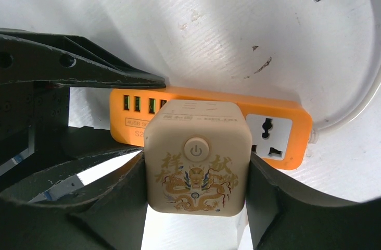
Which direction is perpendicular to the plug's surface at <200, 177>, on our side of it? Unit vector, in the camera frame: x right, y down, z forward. (-0.07, 0.23, -0.97)
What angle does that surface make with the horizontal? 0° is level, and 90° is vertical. 10°.
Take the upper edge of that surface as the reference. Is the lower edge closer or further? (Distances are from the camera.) Further.
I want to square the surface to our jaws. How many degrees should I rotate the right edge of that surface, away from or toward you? Turn it 2° away from me.
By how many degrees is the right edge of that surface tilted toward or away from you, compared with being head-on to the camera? 1° toward me.
